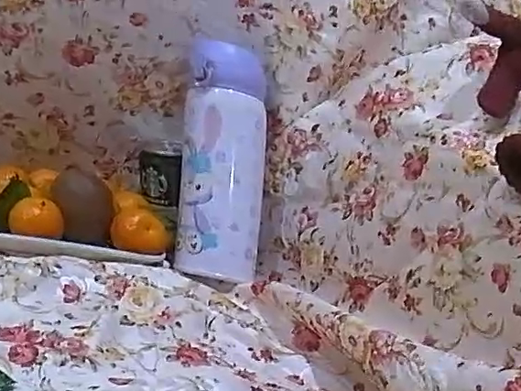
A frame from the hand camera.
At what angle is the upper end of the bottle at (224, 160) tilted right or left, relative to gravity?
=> 6° left
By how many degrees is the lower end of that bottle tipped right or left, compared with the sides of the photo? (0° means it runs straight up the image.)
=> 4° left
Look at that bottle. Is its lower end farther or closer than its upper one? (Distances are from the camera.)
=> Closer
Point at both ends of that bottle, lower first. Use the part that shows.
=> (213, 280) and (227, 42)
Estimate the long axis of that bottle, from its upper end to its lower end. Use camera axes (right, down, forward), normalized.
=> (-0.15, 0.98, -0.13)
